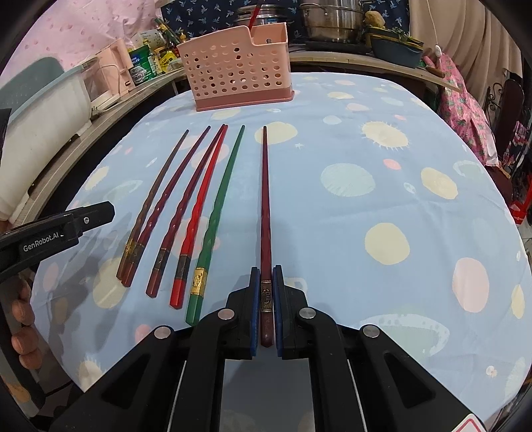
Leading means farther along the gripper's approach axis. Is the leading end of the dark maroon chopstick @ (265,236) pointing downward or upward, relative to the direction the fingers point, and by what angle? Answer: Upward by 37°.
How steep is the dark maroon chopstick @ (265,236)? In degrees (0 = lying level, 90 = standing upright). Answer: 2°.
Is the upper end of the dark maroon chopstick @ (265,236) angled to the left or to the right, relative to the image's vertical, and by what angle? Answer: To the left by 1°.
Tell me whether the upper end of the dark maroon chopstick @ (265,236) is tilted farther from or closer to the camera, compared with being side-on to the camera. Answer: Farther from the camera.
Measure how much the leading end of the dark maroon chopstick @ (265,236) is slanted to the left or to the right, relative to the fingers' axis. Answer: To the left by 1°.
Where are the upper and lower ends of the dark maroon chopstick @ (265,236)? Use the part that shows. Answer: (265,126) and (267,347)
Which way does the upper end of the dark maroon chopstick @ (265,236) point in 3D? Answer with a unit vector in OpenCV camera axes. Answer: x=-0.01, y=-0.76, z=0.65
